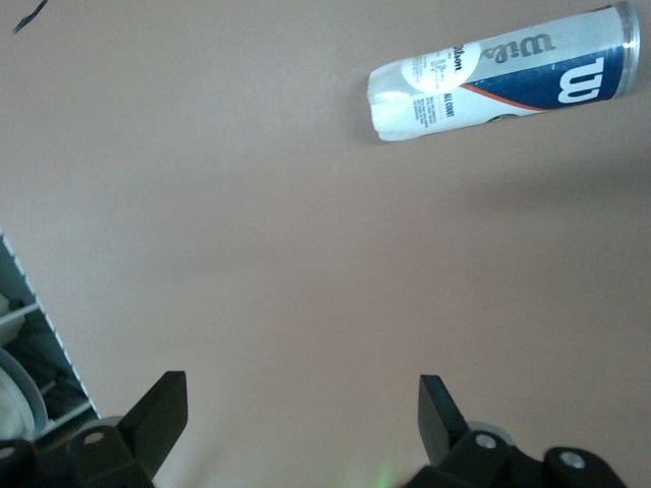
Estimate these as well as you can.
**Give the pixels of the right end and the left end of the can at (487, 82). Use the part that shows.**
(638, 45) and (370, 109)

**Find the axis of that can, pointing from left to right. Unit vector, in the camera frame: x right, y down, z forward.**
(0.94, -0.13, -0.32)

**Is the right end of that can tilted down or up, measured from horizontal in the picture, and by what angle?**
Up by 13°

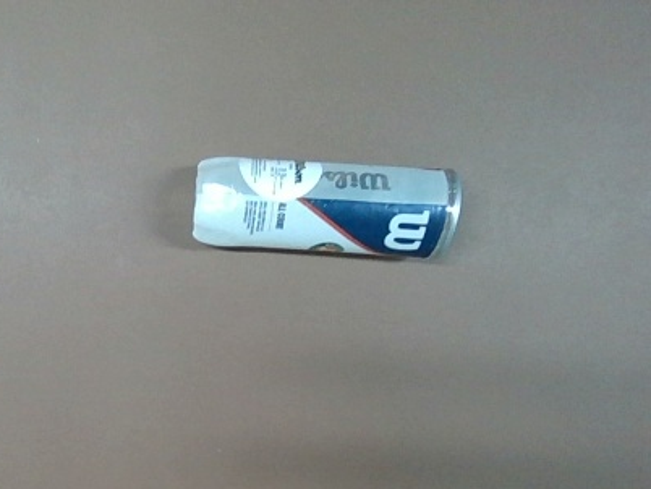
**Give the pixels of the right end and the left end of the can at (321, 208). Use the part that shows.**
(459, 215) and (195, 202)

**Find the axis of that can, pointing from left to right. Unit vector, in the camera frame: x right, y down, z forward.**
(0.98, 0.08, 0.20)

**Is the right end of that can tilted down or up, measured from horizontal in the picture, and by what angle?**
Down by 3°

